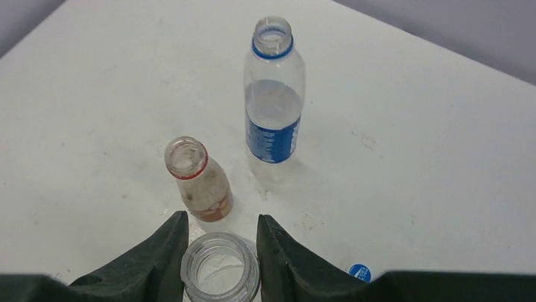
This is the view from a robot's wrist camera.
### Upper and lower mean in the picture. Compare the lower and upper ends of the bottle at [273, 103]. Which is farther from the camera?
Lower

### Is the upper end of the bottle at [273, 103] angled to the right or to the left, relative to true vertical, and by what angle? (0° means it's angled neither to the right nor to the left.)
1° left

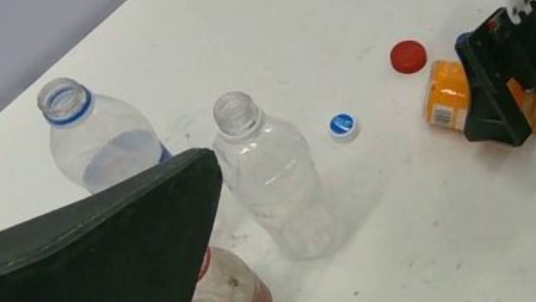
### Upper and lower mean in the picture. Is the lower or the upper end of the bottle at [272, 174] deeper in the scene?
Lower

